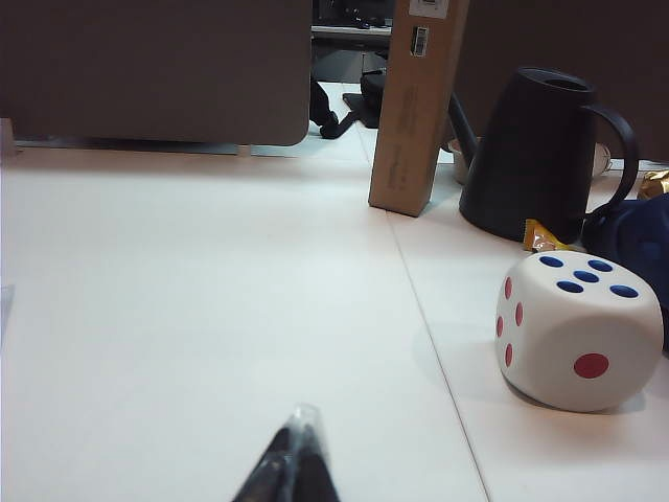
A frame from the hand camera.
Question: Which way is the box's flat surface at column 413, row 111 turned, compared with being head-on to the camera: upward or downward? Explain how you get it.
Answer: Normal (right, down, forward): [-0.42, 0.41, -0.81]
Result: Down

